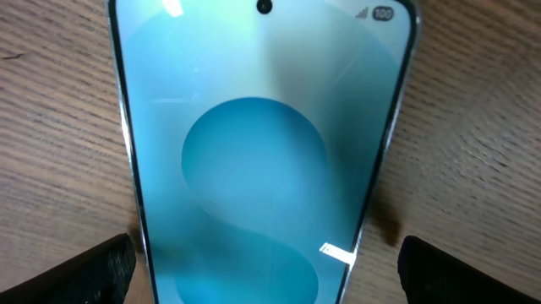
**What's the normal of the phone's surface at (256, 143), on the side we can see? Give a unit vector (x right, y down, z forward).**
x=0.01, y=0.40, z=-0.92

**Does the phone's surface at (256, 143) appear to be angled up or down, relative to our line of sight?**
Down.

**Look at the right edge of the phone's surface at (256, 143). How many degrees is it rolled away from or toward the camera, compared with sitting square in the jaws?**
Away from the camera by 1 degree.

